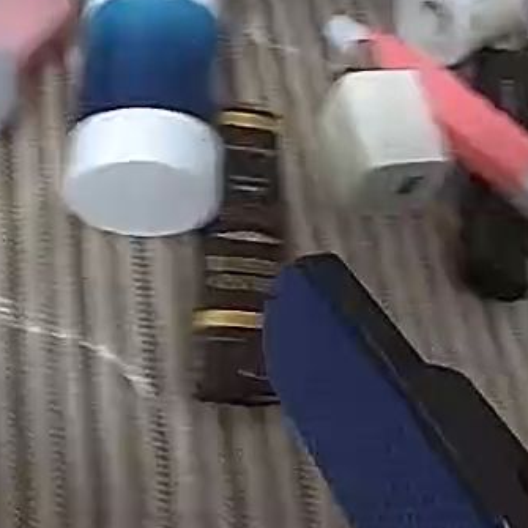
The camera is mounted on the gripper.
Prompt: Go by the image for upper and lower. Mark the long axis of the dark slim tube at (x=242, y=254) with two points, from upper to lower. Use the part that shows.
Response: (x=260, y=103) and (x=217, y=404)

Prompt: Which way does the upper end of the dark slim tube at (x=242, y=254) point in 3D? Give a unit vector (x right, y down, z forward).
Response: [0.09, -0.88, 0.47]

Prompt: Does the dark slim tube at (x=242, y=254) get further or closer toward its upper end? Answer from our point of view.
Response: further

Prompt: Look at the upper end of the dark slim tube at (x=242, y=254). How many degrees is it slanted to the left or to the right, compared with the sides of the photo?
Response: 8° right

